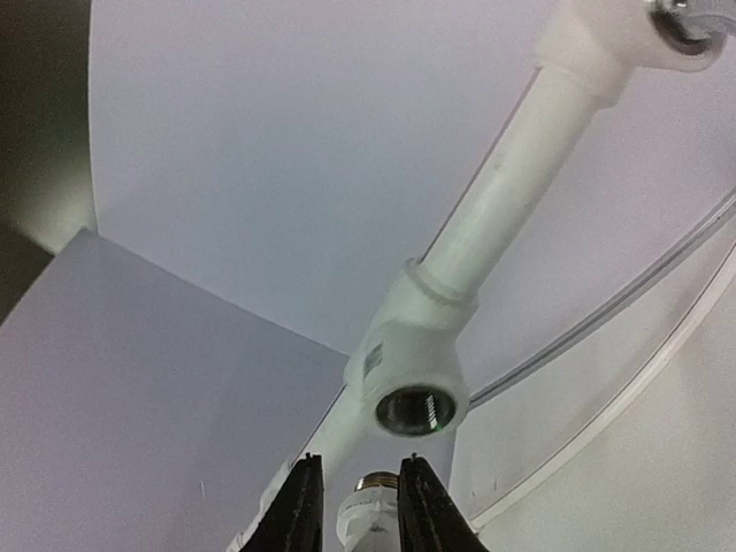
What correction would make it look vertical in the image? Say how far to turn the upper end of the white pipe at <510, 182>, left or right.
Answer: Turn it 33° left
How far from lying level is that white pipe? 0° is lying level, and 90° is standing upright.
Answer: 0°
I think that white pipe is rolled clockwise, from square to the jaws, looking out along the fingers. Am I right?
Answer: Yes
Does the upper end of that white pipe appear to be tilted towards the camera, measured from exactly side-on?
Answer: Yes
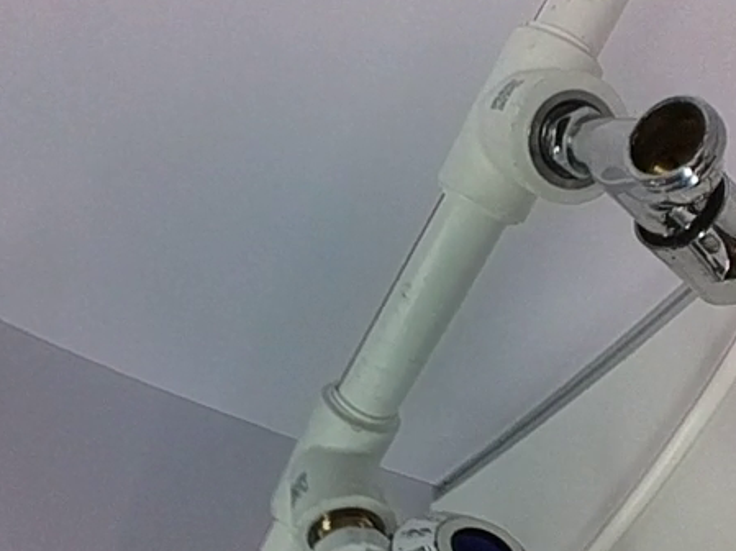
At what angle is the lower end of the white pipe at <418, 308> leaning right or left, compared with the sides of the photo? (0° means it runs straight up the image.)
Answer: 29° left
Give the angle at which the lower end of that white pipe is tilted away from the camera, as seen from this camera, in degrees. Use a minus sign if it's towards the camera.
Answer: 16
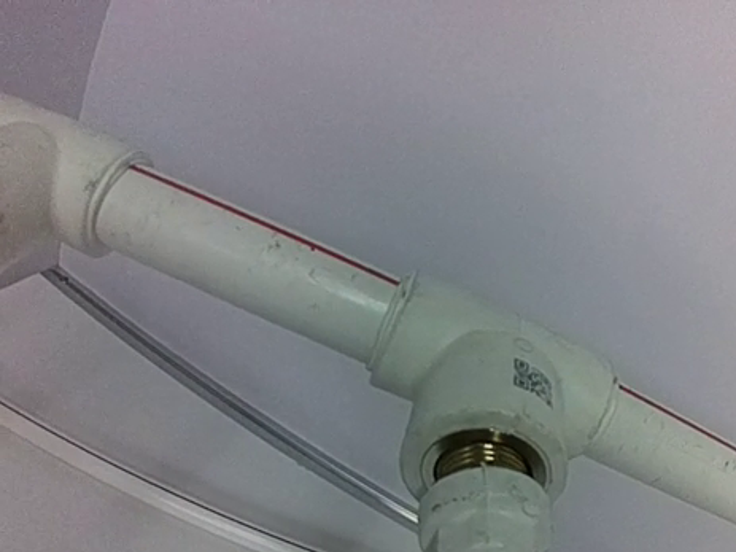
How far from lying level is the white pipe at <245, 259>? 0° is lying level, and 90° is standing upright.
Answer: 0°
